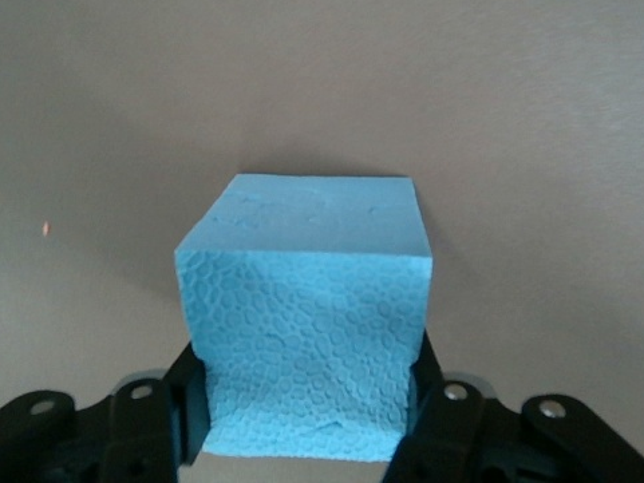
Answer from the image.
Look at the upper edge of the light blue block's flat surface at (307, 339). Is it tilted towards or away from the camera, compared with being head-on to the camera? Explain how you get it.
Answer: Normal (right, down, forward): x=-0.06, y=0.45, z=-0.89
Result: towards the camera
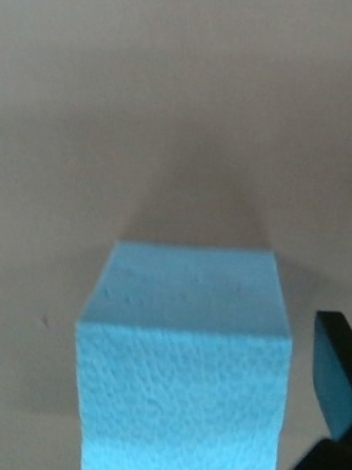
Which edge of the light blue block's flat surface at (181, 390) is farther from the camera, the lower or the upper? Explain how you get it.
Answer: Normal (right, down, forward): x=-0.07, y=0.33, z=-0.94
Result: the lower edge
